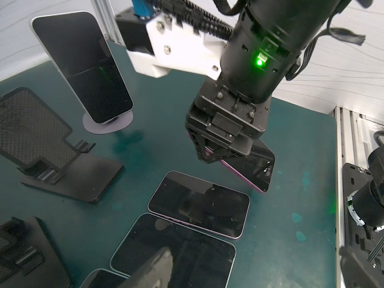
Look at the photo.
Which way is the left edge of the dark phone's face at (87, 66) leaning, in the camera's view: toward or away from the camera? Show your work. Normal (right, down, forward): [0.67, 0.40, -0.62]
Result: Toward
